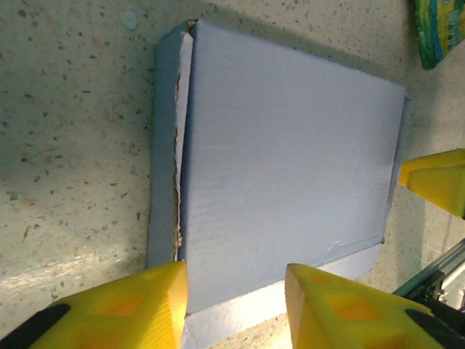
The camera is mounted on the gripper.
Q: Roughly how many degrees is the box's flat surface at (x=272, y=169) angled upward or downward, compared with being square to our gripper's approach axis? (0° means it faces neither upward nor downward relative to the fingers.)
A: 13 degrees upward
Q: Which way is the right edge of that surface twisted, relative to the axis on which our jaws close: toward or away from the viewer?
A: Away from the viewer
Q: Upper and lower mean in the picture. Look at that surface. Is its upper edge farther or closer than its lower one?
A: Closer
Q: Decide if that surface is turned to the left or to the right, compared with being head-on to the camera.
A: To the right
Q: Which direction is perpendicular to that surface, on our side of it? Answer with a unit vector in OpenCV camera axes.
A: x=0.58, y=0.19, z=-0.79
